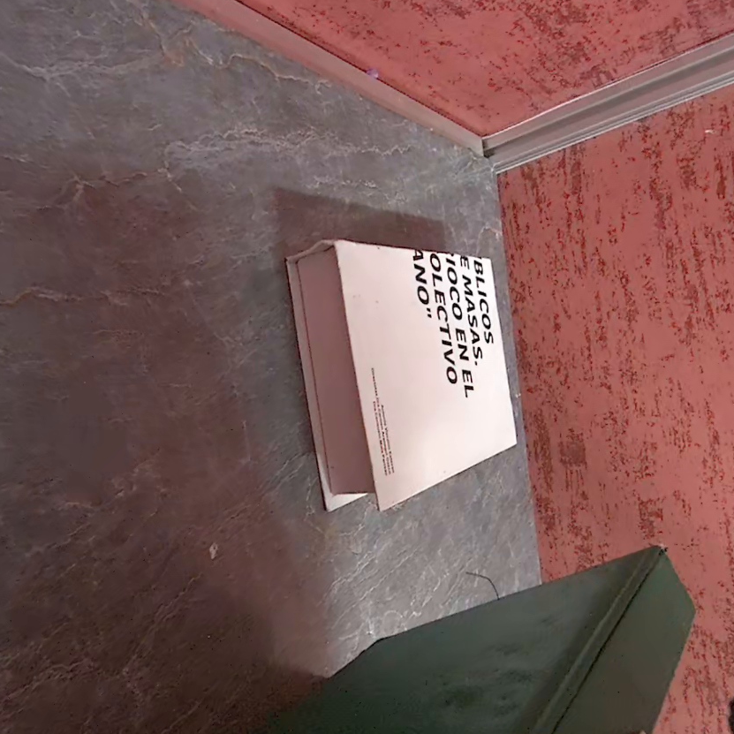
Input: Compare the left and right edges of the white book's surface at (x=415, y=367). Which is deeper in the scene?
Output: The right edge.
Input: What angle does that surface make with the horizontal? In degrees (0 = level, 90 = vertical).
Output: 1 degree.
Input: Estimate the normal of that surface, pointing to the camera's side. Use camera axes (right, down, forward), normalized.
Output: (0.80, -0.15, -0.58)
